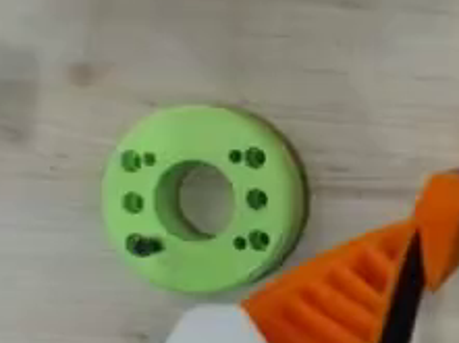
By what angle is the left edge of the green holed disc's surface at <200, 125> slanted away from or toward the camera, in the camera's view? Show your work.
Normal (right, down, forward): x=-0.41, y=0.02, z=-0.91
Result: Away by 26°
